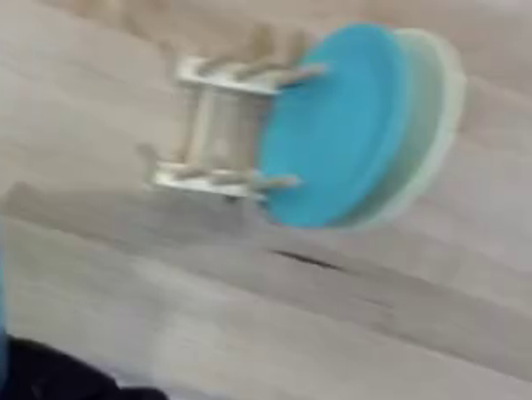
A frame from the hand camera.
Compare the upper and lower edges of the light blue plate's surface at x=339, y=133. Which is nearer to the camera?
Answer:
lower
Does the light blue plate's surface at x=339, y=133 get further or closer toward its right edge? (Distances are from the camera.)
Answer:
closer
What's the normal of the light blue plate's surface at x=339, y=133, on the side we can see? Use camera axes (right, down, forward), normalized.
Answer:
x=-0.81, y=-0.21, z=-0.55
